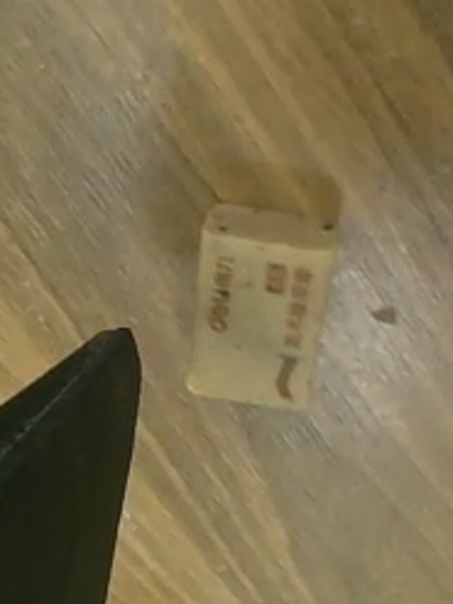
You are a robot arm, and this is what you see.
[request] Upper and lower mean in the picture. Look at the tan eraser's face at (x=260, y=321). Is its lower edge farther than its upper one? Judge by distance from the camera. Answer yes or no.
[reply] yes
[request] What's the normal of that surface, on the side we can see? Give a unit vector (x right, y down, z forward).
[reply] (-0.14, 0.51, -0.85)
